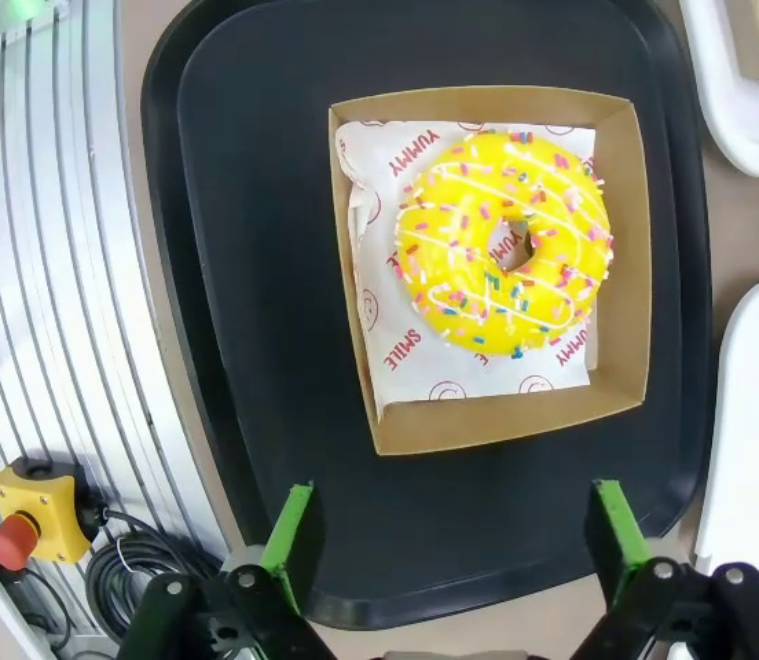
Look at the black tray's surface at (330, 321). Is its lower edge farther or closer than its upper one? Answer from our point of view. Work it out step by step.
Normal (right, down, forward): x=0.05, y=0.20, z=-0.98
Result: farther
